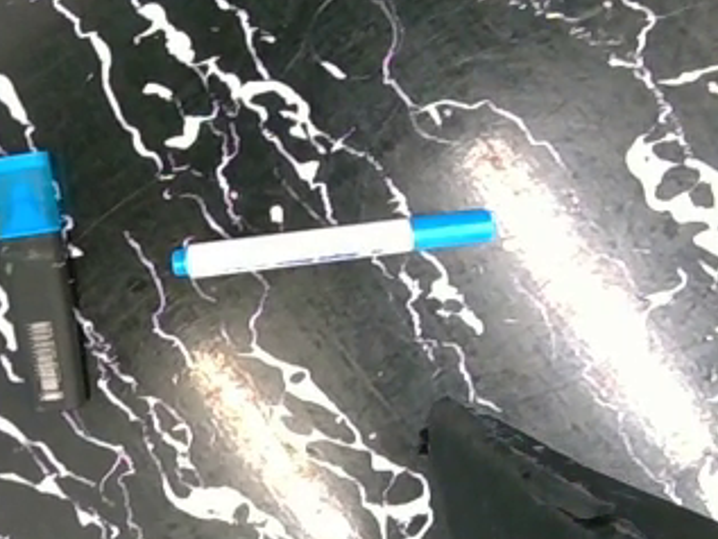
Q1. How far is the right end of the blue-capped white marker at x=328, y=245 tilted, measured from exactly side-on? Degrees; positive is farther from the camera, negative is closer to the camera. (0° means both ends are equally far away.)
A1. -4

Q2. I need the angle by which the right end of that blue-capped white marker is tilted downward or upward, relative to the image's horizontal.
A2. 7 deg up.

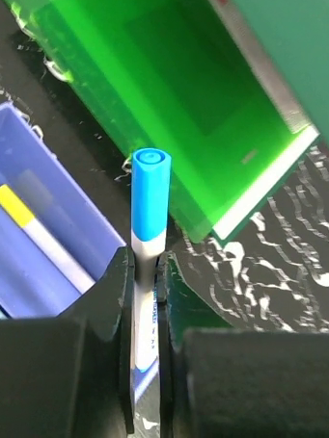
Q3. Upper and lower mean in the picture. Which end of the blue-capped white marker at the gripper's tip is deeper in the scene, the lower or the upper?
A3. Lower.

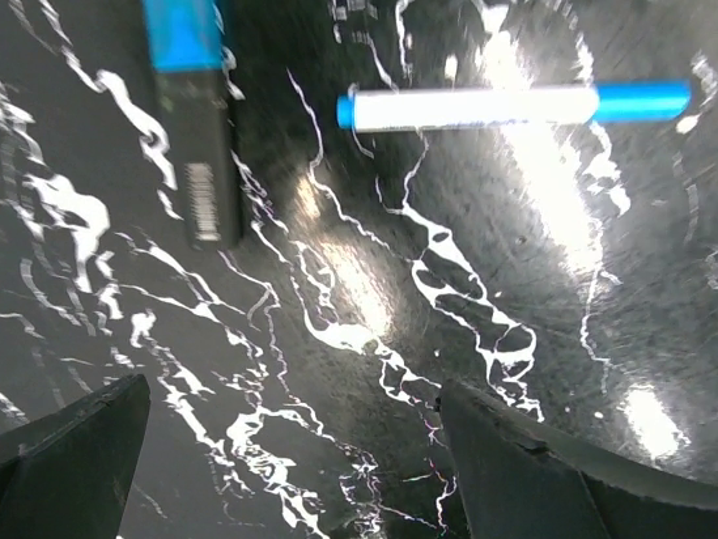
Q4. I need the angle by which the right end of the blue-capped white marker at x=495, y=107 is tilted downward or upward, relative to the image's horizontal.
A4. 2 deg up.

